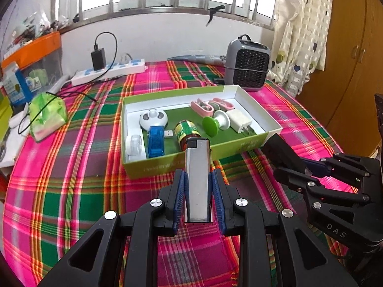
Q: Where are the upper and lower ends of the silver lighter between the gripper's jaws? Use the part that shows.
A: (199, 137) and (198, 223)
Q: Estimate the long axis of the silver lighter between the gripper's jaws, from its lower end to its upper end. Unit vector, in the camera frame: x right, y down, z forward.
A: x=0.03, y=-0.86, z=0.50
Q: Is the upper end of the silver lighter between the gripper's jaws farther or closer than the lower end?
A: Farther.
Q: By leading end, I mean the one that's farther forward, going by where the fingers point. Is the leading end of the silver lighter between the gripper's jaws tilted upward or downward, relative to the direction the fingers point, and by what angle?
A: 41° upward.
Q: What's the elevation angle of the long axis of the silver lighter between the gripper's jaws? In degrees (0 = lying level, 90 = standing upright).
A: 12°.
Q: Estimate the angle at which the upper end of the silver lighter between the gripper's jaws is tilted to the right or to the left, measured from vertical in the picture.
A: 0°.
